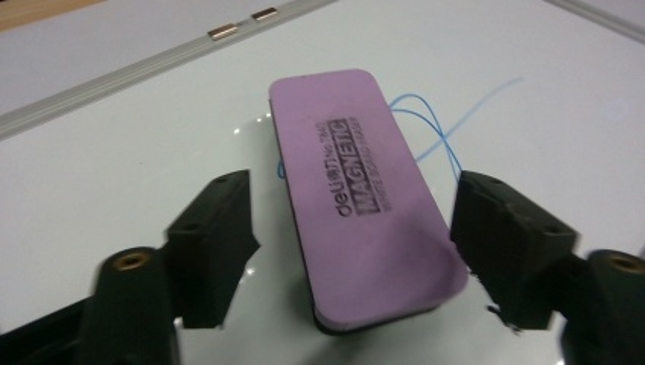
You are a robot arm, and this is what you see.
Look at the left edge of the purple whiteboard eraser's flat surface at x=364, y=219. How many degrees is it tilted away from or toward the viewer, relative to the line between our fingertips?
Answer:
3 degrees toward
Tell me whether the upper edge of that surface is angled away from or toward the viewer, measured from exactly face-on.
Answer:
away
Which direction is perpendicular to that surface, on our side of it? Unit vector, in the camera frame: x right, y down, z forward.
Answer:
[0.04, -0.57, -0.82]
